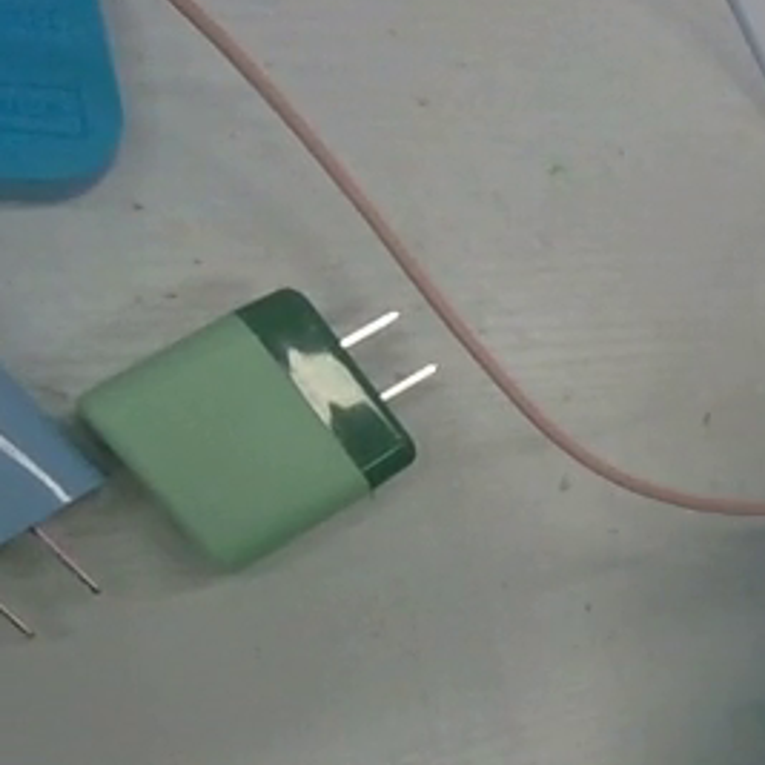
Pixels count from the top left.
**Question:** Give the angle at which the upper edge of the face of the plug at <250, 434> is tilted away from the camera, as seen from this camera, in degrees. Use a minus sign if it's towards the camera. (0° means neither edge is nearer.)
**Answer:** 5

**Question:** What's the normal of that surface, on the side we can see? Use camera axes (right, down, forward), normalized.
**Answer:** x=0.20, y=-0.12, z=-0.97

